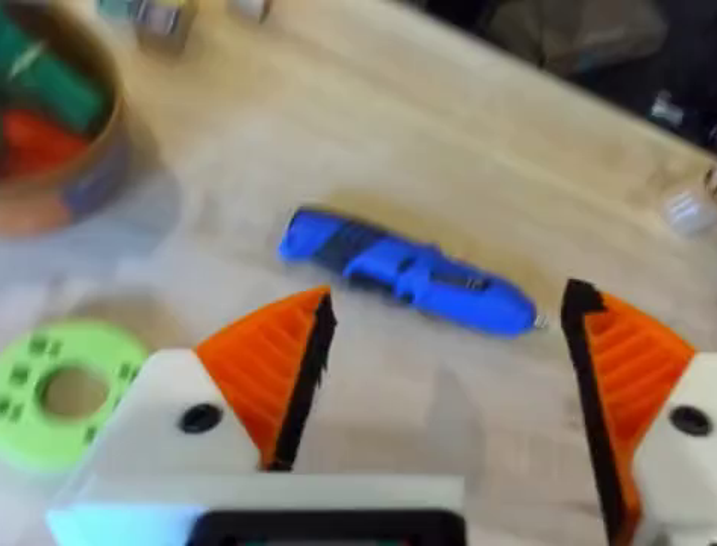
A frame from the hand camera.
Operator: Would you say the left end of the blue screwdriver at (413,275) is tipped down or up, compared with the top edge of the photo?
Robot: up
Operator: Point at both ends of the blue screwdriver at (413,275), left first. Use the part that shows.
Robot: (288,226) and (536,323)
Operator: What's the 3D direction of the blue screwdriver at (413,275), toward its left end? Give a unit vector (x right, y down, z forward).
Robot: [-0.93, -0.36, -0.03]
